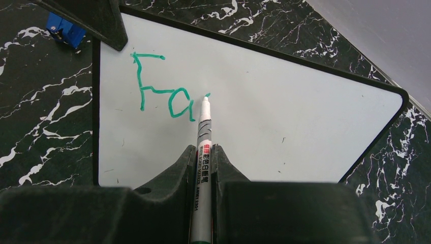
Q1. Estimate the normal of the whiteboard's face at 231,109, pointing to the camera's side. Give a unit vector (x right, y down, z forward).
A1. [0.07, 0.52, -0.85]

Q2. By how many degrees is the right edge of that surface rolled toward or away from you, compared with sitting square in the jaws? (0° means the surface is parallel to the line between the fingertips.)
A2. 3 degrees away.

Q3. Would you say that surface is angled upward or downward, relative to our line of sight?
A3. Down.

